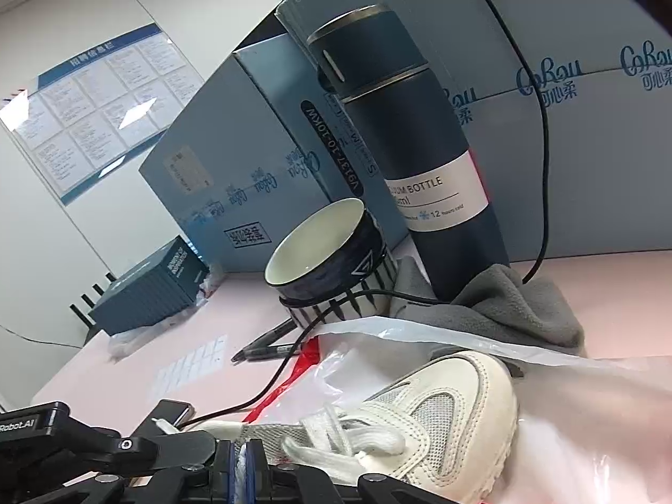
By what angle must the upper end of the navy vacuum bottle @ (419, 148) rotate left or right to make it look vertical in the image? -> turn it 25° right
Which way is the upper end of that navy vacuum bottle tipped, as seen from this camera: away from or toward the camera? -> toward the camera
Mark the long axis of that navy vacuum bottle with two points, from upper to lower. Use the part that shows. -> (341, 15) and (473, 293)
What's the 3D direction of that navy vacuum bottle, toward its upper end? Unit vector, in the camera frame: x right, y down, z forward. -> (-0.43, -0.84, -0.33)
